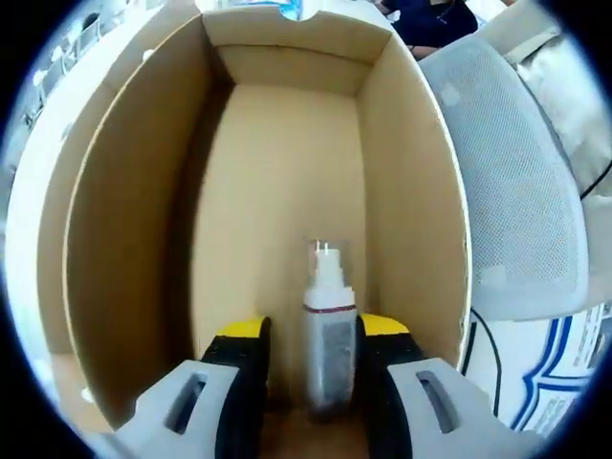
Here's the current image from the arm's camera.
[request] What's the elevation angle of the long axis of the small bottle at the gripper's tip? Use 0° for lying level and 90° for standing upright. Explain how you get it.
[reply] Ends: lower (335, 415); upper (325, 240)
Axis, upper to lower (right, down, forward): (0.03, 0.91, -0.41)
Up: (0.18, -0.18, -0.97)
Result: 14 degrees
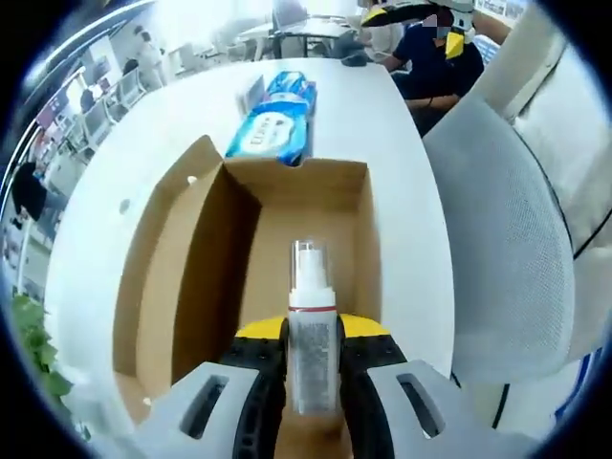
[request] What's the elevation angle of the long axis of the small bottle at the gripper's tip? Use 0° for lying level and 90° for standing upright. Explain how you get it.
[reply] Ends: upper (312, 240); lower (311, 414)
Axis, lower to upper (right, down, forward): (0.01, -0.96, 0.29)
Up: (-0.04, -0.43, -0.90)
Result: 8 degrees
